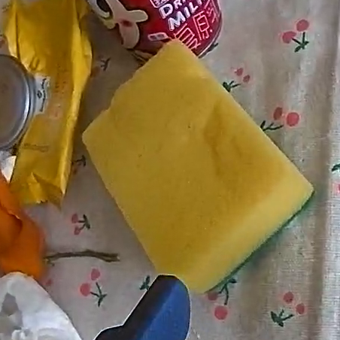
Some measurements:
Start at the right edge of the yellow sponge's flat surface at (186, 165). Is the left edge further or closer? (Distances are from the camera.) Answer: Further.
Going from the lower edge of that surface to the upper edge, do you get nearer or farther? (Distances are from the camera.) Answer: Farther.
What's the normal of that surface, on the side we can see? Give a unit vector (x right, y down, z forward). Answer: (-0.52, -0.26, -0.81)
